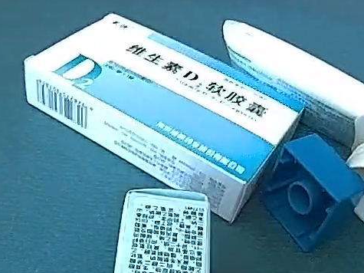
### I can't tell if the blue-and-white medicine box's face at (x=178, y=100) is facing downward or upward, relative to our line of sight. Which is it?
Up

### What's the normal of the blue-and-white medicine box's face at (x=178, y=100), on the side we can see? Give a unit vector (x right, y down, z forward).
(0.16, -0.73, -0.67)

